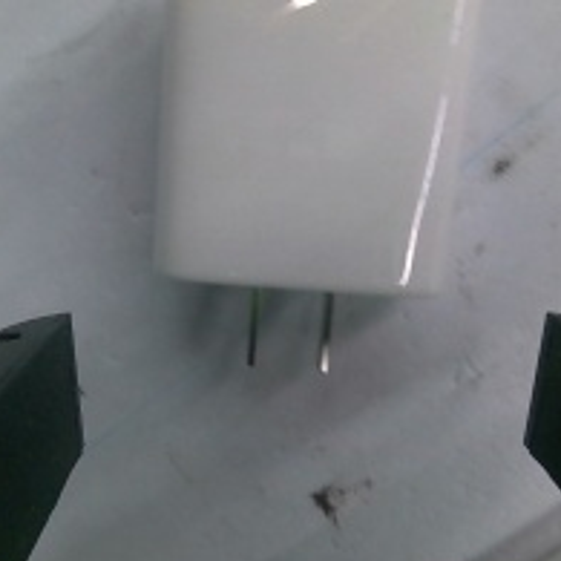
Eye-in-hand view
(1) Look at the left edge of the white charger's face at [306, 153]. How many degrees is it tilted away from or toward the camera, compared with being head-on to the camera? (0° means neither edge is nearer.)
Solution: 2 deg toward
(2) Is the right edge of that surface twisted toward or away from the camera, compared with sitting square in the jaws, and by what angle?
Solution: 3 deg toward
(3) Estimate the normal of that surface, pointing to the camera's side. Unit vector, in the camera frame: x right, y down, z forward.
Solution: (0.00, 0.08, -1.00)
